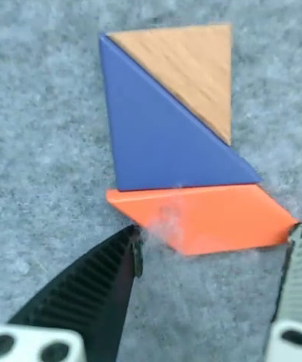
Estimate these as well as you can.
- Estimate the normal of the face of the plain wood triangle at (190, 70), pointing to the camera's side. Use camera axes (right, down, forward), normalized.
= x=-0.05, y=0.36, z=-0.93
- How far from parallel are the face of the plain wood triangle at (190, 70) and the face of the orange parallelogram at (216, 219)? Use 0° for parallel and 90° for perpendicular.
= 7°
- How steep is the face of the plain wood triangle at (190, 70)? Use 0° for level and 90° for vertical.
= 2°
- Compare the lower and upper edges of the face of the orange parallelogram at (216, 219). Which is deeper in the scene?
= lower
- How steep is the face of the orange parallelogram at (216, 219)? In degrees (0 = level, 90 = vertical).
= 5°
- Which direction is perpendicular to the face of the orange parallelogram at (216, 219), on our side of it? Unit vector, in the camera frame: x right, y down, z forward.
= x=-0.01, y=0.46, z=-0.89
